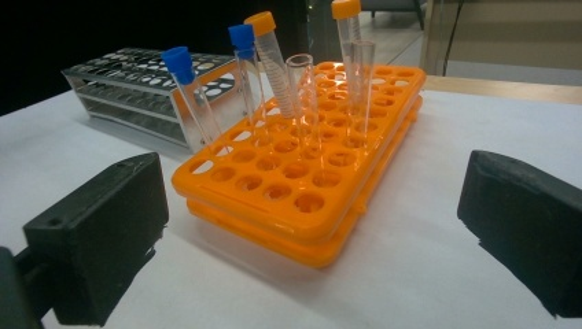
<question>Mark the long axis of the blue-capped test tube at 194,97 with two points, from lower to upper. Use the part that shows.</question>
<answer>215,141 and 171,48</answer>
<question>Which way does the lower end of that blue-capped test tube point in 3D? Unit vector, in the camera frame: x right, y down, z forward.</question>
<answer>(0.17, 0.67, 0.72)</answer>
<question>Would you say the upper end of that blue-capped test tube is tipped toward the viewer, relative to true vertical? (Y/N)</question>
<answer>Y</answer>
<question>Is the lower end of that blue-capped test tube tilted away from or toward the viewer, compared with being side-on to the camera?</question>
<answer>Away</answer>
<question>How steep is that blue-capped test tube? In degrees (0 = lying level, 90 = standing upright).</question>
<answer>80°</answer>
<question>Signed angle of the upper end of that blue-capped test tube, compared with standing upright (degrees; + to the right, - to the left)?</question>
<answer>-6</answer>
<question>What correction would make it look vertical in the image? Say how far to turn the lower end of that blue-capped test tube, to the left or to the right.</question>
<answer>Turn it 25° left</answer>
